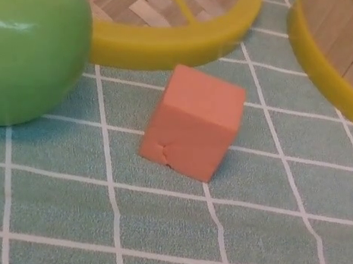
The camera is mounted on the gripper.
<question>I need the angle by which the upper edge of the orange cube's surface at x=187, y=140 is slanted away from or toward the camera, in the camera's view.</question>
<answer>33 degrees toward</answer>
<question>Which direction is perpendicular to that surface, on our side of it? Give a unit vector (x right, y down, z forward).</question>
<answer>[-0.14, 0.54, -0.83]</answer>
